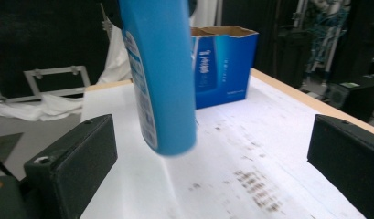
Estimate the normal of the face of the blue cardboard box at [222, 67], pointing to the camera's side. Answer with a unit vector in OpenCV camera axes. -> (0.33, 0.51, -0.79)
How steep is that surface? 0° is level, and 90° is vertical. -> 88°
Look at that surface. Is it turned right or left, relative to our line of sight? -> Right
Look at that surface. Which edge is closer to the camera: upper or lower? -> Upper
